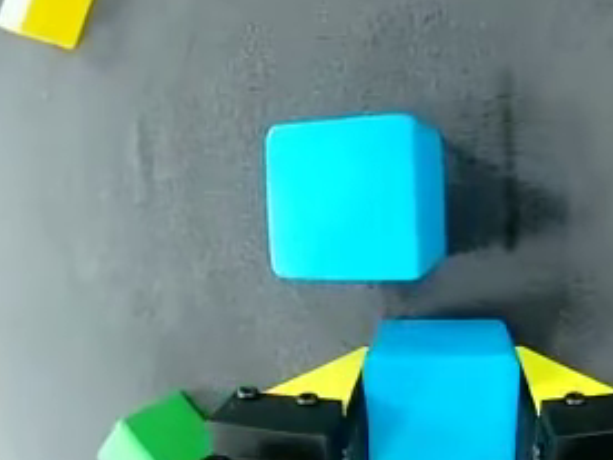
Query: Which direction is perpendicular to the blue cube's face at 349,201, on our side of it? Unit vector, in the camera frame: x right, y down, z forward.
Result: [-0.44, 0.08, -0.89]
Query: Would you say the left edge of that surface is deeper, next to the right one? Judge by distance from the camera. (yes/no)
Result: Yes
